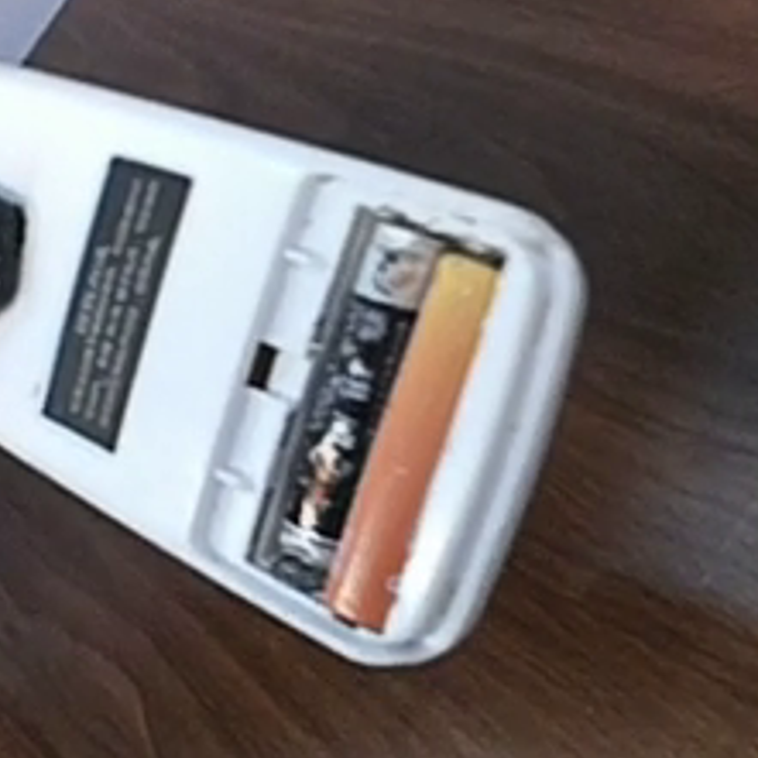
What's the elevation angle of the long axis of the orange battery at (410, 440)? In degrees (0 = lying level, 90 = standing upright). 13°.
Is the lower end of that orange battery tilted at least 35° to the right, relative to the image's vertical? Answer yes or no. No.
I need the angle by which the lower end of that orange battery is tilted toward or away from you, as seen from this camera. Away by 6°.
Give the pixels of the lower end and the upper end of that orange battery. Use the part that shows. (350, 623) and (474, 257)
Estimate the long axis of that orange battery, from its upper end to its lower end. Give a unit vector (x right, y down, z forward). (-0.32, 0.94, 0.06)
